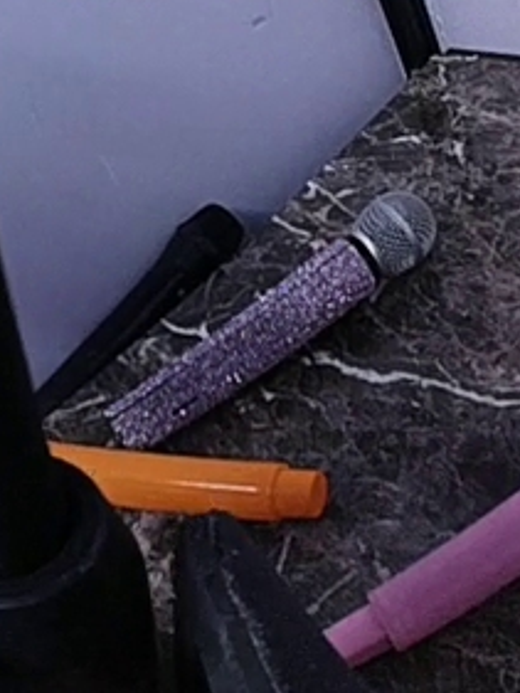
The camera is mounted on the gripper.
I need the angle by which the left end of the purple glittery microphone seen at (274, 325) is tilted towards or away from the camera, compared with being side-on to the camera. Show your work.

Ends: left (116, 437); right (426, 205)
Axis, right to left (right, down, forward): (-0.80, 0.59, -0.10)
Result: towards the camera by 8°

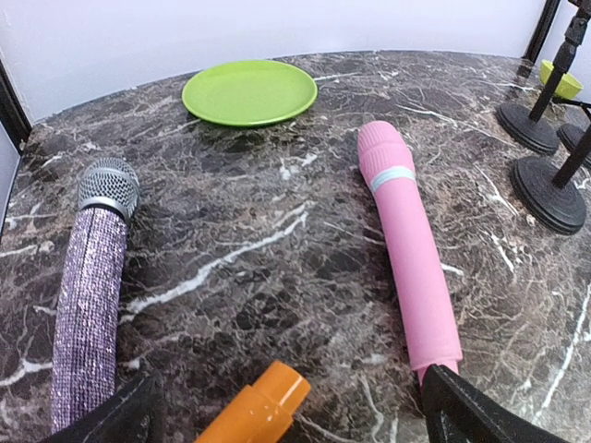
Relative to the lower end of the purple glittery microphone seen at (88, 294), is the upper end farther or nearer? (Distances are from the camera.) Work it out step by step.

Ends: upper (114, 157); lower (86, 435)
Axis, lower to upper (right, down, forward): (-0.14, -0.86, 0.50)
Result: farther

